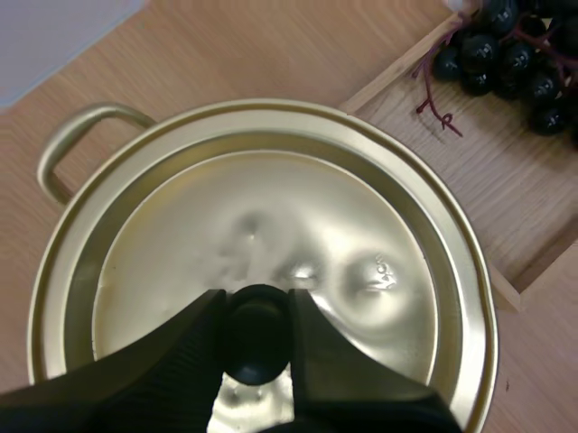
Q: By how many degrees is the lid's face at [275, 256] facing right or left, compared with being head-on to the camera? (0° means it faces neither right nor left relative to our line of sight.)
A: left by 4°
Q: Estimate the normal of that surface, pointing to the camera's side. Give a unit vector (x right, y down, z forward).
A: x=-0.04, y=-0.08, z=-1.00
